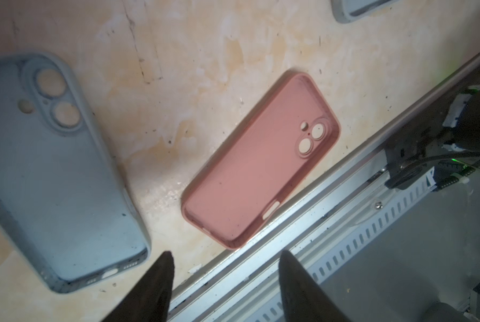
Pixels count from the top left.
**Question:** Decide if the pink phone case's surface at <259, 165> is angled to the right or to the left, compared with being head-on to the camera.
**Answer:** Right.

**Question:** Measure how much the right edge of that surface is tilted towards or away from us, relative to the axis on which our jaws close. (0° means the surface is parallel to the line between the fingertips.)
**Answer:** 16 degrees away.

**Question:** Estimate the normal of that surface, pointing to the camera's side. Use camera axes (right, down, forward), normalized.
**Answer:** (0.35, 0.32, -0.88)

